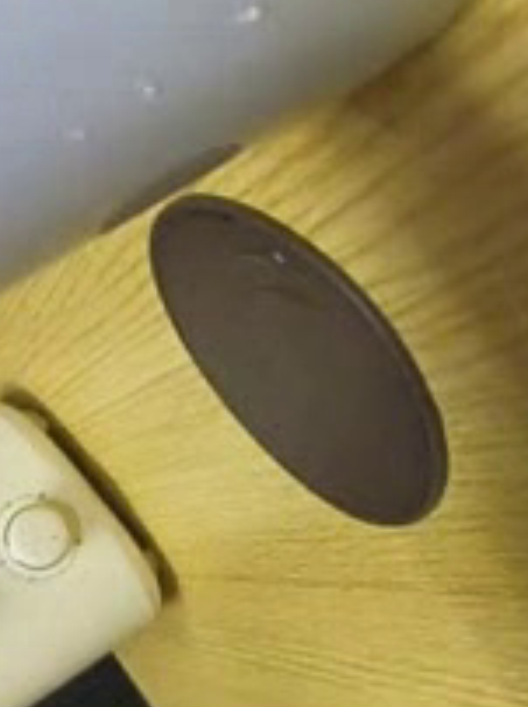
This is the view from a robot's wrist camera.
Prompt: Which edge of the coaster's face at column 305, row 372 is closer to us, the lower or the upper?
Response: upper

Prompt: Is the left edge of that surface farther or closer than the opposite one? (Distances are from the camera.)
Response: farther

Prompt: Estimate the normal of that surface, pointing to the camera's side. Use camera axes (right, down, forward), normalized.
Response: x=-0.72, y=0.54, z=-0.43

